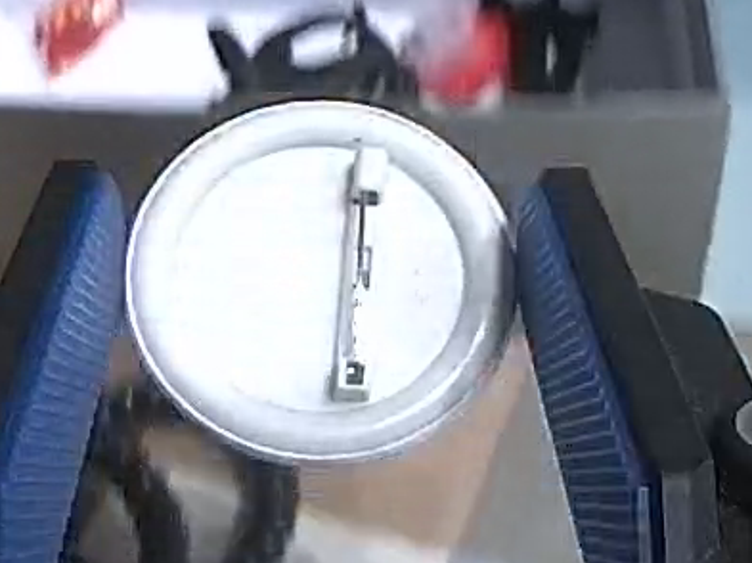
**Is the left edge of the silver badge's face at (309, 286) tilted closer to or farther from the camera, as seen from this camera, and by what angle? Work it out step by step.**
Normal (right, down, forward): x=0.08, y=-0.33, z=-0.94
Result: closer to the camera by 2 degrees

